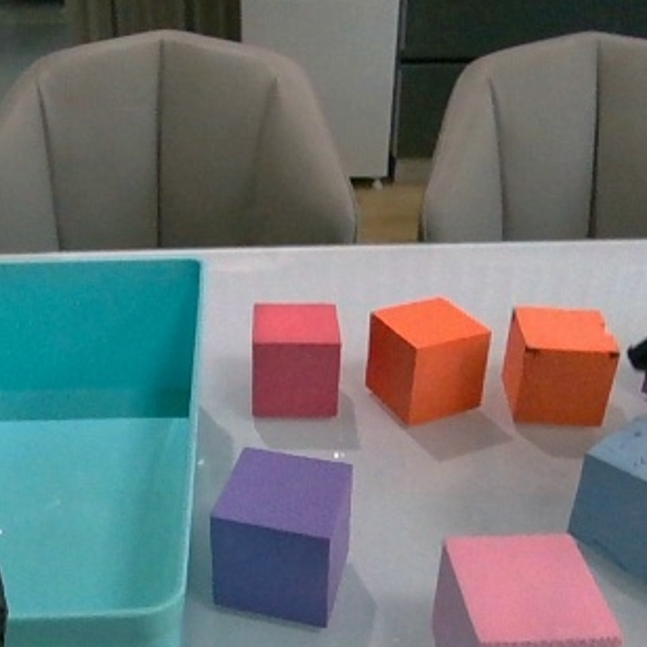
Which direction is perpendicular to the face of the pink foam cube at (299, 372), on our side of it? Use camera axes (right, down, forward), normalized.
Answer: (0.07, 0.47, -0.88)
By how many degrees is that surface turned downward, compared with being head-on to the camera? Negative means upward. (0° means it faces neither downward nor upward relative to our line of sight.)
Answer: 31
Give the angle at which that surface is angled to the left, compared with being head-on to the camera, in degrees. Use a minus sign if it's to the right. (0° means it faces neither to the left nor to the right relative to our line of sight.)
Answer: -3
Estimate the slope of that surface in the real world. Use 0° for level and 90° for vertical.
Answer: 89°
